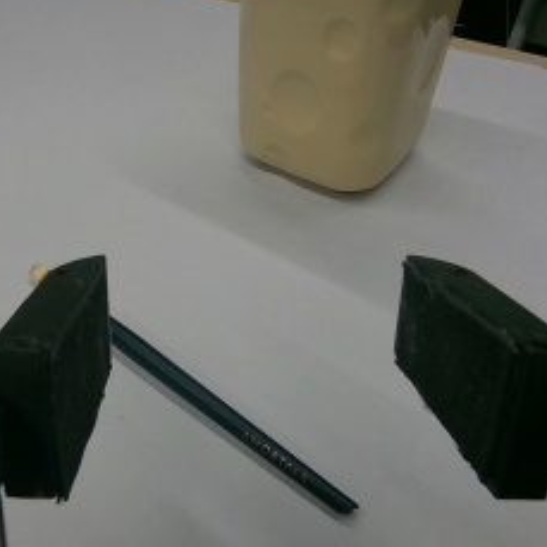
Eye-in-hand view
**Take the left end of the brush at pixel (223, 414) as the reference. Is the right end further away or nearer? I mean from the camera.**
Nearer.

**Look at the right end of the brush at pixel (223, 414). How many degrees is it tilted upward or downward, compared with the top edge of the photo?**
37 degrees down.

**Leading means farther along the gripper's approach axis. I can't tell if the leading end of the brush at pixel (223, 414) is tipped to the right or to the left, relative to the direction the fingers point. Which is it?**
Left.

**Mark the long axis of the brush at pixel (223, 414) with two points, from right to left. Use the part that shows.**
(353, 513) and (105, 325)

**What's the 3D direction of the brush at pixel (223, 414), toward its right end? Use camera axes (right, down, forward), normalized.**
[0.81, 0.45, -0.38]

